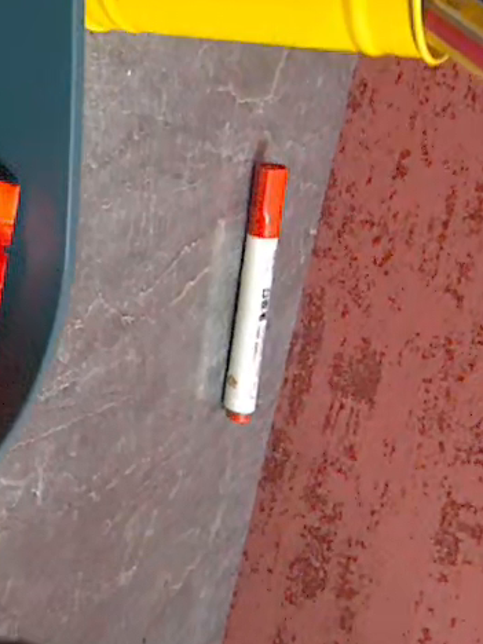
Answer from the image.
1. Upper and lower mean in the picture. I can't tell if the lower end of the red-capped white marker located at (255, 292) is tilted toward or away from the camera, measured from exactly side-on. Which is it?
away
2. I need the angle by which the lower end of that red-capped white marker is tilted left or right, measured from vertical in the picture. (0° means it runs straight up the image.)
8° left
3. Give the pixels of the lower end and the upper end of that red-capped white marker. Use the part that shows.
(236, 421) and (272, 164)
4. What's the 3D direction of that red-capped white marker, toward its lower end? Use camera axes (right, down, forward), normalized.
(-0.15, 0.93, 0.33)
